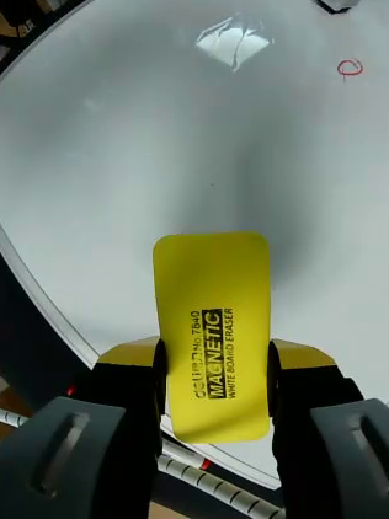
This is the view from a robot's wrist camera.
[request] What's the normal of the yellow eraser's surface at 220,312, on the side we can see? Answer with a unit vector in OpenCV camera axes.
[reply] x=-0.10, y=-0.01, z=-0.99
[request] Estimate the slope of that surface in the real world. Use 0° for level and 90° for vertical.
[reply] 3 deg
